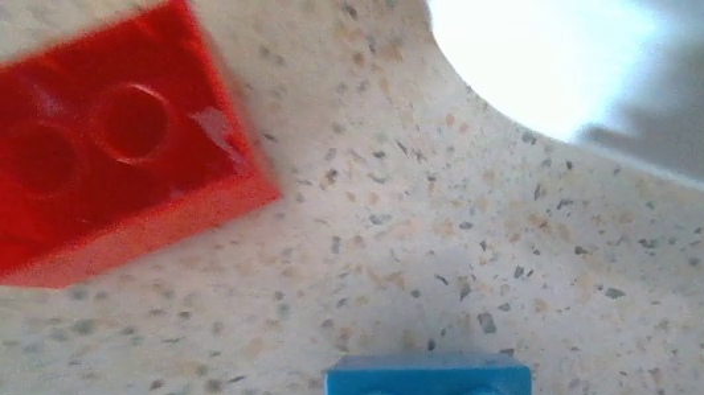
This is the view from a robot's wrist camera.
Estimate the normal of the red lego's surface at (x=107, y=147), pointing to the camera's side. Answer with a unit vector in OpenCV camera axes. (-0.08, -0.24, -0.97)
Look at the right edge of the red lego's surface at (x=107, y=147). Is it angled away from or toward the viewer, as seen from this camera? Toward the viewer.
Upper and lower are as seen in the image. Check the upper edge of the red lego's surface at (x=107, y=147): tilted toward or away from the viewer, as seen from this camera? Away from the viewer.
